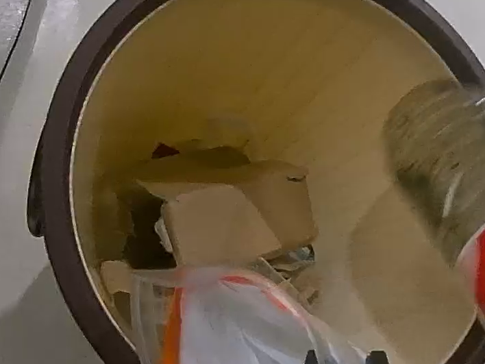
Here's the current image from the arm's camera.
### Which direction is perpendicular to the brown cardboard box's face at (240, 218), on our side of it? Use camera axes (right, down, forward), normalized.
x=0.65, y=-0.22, z=-0.73

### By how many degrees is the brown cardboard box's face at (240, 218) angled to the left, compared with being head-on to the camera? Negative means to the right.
-41

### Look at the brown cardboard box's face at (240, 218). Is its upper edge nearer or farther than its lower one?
Farther.

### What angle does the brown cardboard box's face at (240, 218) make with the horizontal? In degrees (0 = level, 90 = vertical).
25 degrees.

